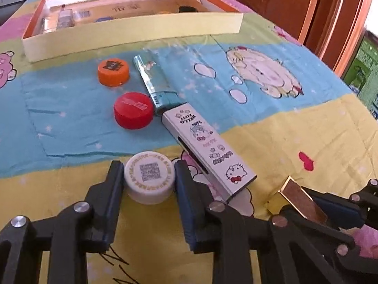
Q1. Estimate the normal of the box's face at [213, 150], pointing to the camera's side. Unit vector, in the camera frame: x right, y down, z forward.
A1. (0.18, -0.59, -0.79)

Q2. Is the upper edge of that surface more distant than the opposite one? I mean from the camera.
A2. Yep.

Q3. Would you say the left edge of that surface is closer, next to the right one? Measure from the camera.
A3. Yep.

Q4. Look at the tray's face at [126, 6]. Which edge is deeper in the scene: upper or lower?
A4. Upper.

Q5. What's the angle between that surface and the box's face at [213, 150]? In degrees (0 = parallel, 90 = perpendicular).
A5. 3°.

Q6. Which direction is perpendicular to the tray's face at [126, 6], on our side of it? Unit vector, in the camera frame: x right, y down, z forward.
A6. (0.13, -0.60, -0.79)

